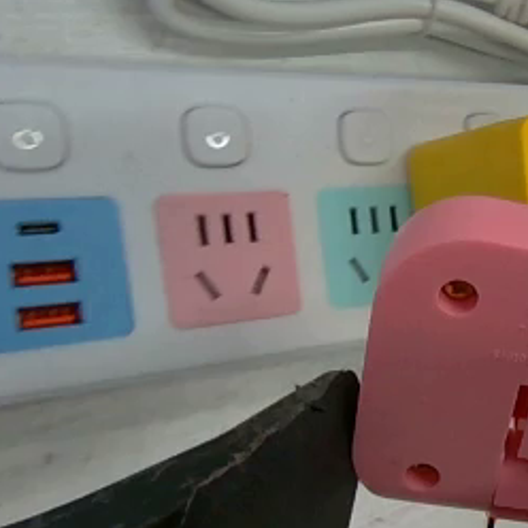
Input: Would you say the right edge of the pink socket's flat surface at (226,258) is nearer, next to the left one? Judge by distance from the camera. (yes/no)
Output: No
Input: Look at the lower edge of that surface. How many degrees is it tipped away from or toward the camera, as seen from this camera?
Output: 4 degrees toward the camera
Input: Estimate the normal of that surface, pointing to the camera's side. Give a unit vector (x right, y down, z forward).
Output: [0.32, -0.06, -0.95]
